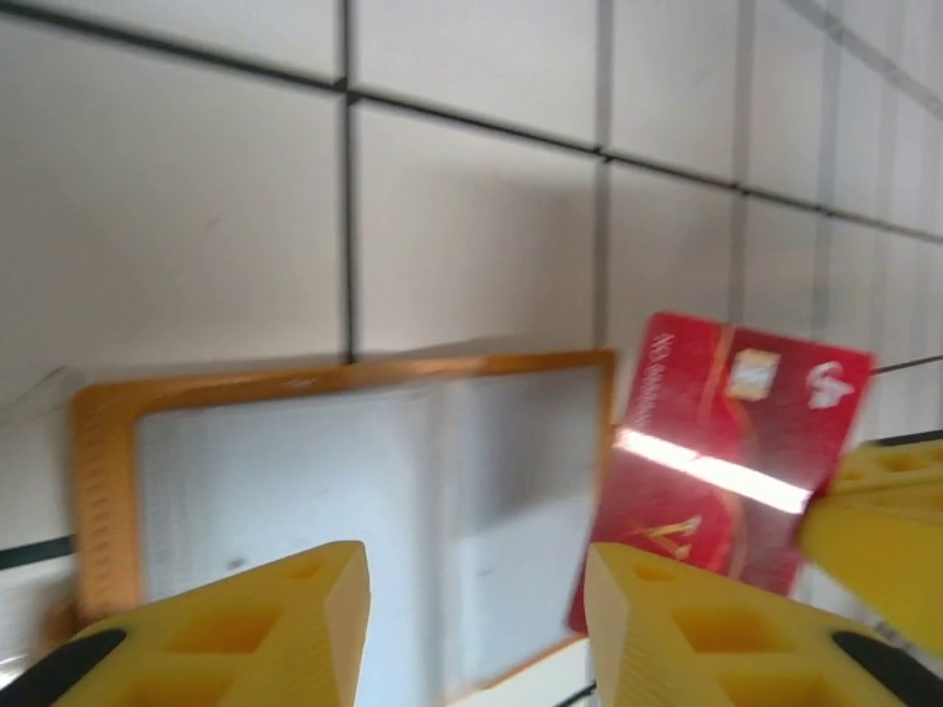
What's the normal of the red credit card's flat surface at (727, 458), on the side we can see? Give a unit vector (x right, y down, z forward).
(-0.09, 0.17, -0.98)
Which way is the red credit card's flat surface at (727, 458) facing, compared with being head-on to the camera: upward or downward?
Downward.
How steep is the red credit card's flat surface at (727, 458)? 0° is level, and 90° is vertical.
45°.
